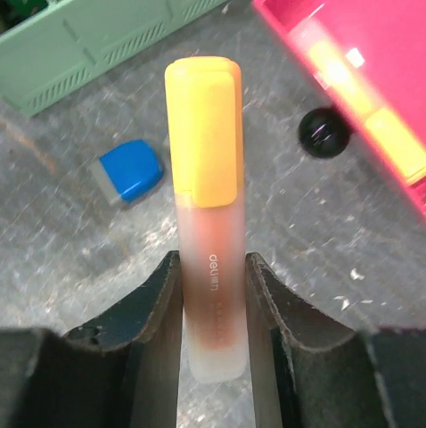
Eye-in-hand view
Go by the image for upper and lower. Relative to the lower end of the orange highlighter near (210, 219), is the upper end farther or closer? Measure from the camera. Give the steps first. Ends: upper (204, 56); lower (217, 382)
Axis, lower to upper (right, down, forward): [-0.03, -0.94, -0.33]
Result: closer
